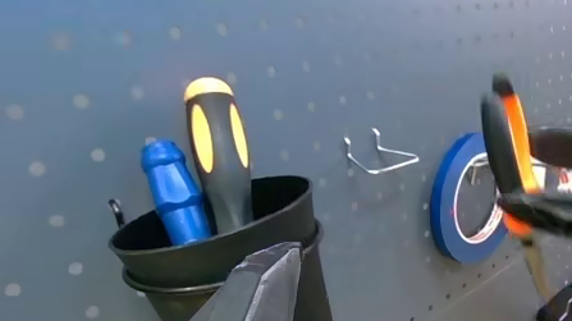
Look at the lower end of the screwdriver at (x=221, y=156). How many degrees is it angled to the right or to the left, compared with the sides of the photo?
13 degrees to the right
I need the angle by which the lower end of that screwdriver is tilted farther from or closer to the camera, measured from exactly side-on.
14 degrees closer to the camera
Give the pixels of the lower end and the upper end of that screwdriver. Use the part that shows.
(x=238, y=230) and (x=203, y=77)
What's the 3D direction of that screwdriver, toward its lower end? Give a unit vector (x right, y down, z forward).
[0.20, 0.96, -0.21]
